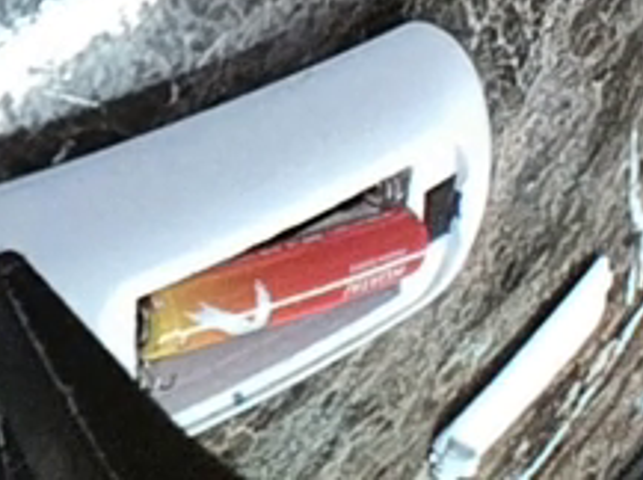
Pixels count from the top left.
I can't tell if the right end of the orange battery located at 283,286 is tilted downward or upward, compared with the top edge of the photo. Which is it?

upward

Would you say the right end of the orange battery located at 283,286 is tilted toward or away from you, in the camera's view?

away from me

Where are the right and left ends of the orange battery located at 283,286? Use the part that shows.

428,233 and 135,329

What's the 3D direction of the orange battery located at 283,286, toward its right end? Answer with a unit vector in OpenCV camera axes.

x=0.76, y=-0.21, z=0.61

